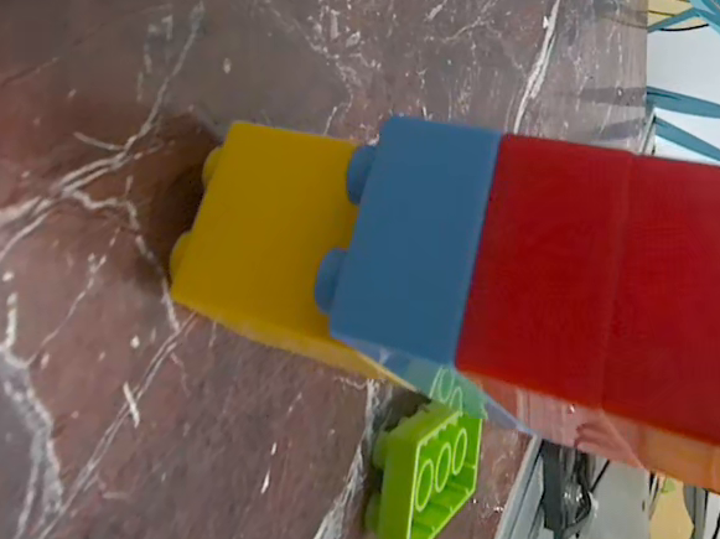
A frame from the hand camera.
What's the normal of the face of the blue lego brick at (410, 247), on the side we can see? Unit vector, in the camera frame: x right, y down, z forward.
(-0.41, -0.23, -0.88)
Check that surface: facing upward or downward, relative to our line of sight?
Upward
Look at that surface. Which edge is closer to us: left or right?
The right edge
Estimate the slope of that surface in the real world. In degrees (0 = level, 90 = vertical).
87 degrees
